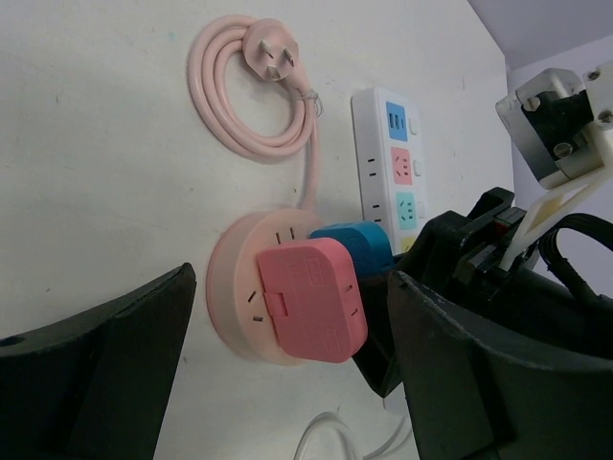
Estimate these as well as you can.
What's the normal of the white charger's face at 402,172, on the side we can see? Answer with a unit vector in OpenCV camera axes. x=0.71, y=-0.08, z=-0.70
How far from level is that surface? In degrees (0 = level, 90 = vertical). 1 degree
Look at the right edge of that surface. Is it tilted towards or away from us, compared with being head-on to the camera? away from us
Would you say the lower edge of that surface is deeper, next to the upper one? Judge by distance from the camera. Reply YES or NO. NO
